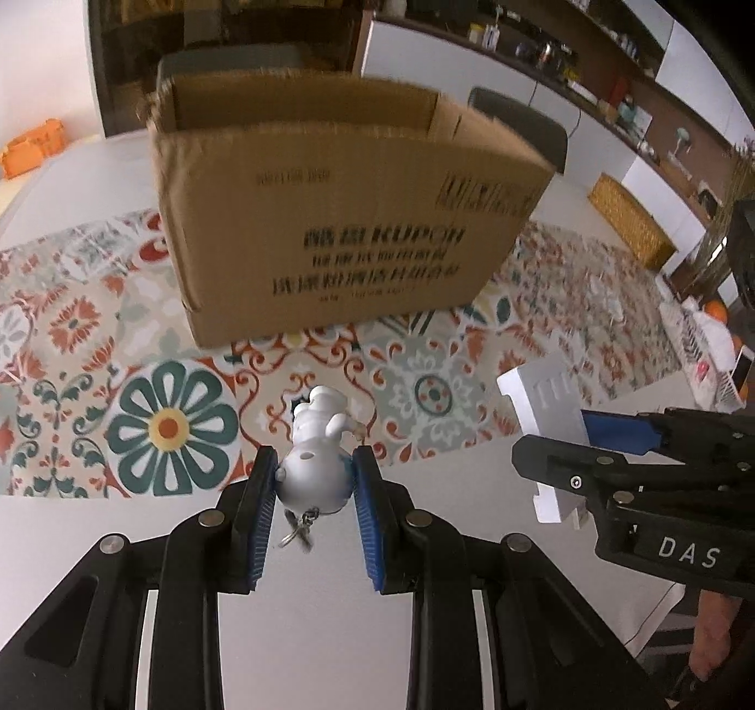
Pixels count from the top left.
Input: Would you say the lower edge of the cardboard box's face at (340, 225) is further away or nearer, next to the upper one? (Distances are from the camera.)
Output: further away
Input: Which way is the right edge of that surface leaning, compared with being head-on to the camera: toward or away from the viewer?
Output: away from the viewer
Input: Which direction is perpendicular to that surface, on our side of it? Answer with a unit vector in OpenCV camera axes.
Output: (0.34, 0.84, -0.42)
